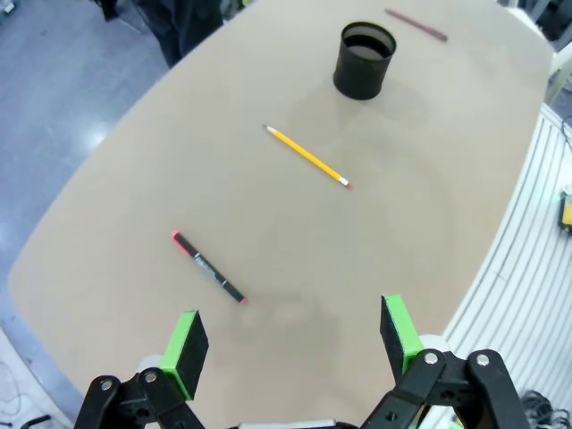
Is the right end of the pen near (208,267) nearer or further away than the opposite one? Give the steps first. Ends: right (244,302); left (172,232)
Axis, left to right (right, down, forward): x=0.75, y=0.63, z=-0.20
Result: nearer
